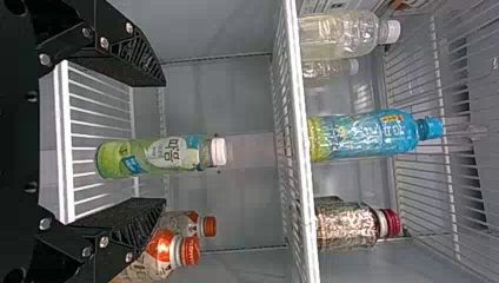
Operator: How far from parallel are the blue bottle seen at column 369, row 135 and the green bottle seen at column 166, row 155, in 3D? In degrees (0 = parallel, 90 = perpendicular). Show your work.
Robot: Ends: left column 309, row 140; right column 442, row 128
Axis, right to left (right, down, forward): [-1.00, 0.09, 0.01]
Other ends: right column 226, row 150; left column 95, row 162
Other axis, left to right: [1.00, -0.09, 0.03]
Result: 2°
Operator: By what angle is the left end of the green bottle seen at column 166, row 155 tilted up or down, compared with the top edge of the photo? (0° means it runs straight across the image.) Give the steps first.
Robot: Ends: left column 95, row 162; right column 226, row 150
Result: 5° down
